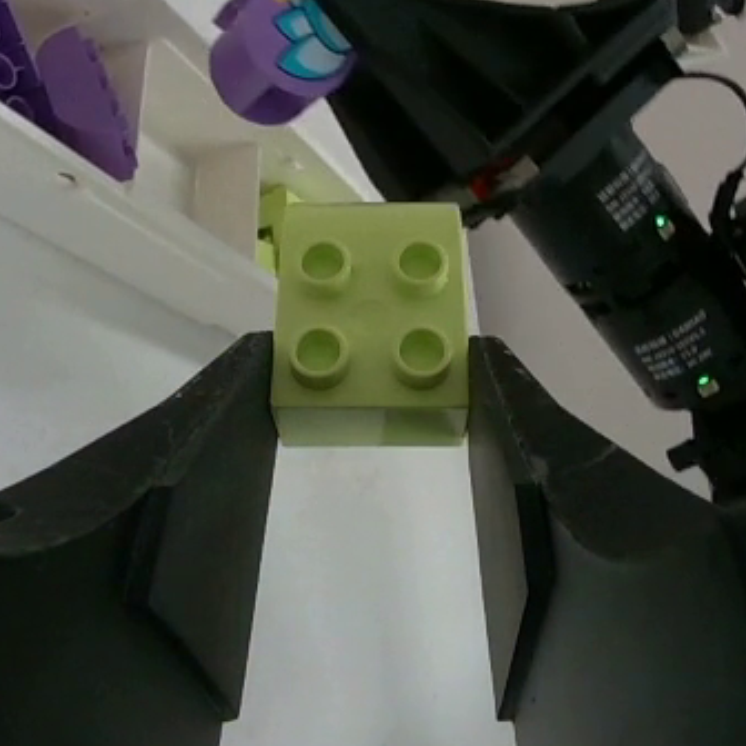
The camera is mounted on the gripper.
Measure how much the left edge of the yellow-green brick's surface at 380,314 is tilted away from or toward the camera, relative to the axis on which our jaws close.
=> 7° toward
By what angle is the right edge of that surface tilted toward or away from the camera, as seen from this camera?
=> 4° away
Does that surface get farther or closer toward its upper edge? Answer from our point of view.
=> farther
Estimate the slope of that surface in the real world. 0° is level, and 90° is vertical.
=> 61°
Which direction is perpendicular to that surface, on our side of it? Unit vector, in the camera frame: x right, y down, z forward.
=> [0.07, -0.26, -0.96]
